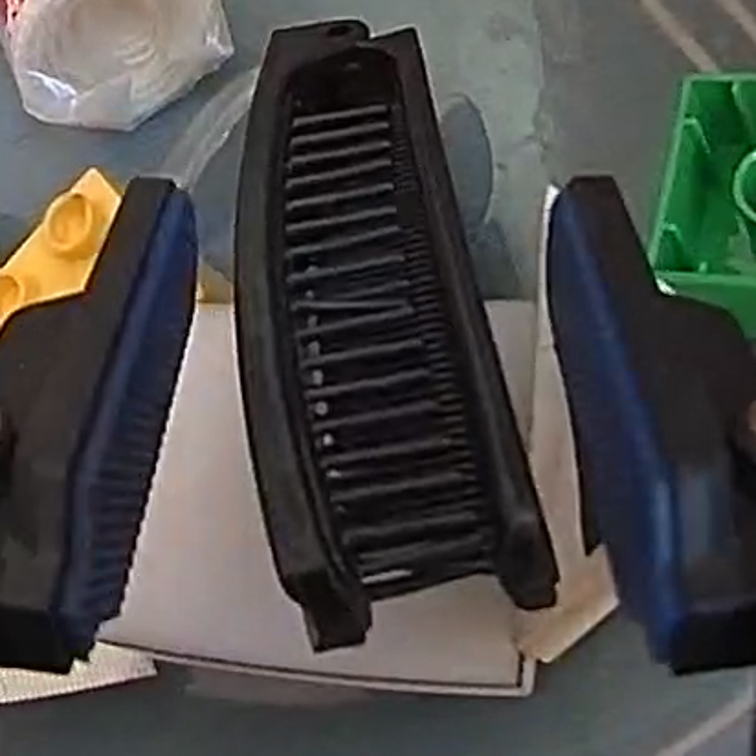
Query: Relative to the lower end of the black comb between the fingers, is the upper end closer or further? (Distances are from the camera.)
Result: Further
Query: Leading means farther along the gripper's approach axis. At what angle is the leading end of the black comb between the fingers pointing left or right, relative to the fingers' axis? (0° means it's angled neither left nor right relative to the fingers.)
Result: Left by 5 deg
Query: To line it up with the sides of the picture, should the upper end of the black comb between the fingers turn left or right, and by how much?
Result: Turn it right by 6 deg
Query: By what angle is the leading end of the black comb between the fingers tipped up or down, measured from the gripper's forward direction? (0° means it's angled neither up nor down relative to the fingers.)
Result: Up by 11 deg
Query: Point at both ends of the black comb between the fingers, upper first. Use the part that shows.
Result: [337, 20] and [405, 638]
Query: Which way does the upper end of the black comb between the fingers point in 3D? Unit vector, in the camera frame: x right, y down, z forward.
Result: (-0.08, -0.75, 0.65)
